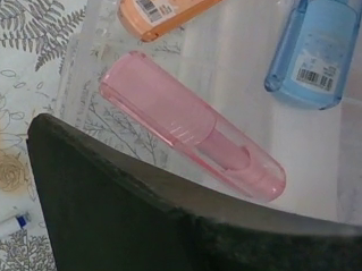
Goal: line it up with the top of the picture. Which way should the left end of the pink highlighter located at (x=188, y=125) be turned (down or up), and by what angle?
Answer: Turn it down by 38 degrees
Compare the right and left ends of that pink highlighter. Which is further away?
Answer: Right
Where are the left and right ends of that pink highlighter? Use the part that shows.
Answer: (x=112, y=66) and (x=279, y=195)
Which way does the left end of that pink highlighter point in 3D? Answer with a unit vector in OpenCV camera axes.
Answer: (-0.73, -0.65, -0.20)
